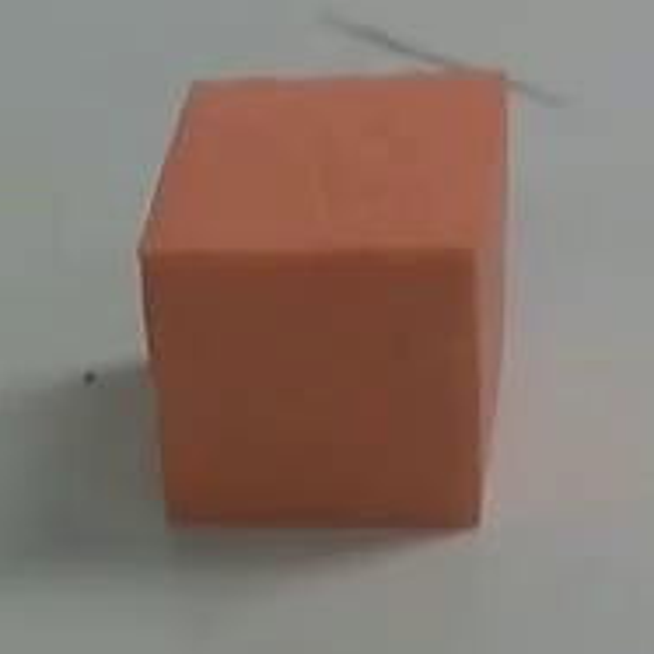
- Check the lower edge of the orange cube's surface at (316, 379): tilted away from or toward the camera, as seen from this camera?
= away
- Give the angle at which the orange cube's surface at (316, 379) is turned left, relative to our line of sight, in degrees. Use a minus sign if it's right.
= 6
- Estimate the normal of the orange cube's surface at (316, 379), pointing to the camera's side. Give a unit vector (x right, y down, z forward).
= (-0.08, 0.57, -0.82)
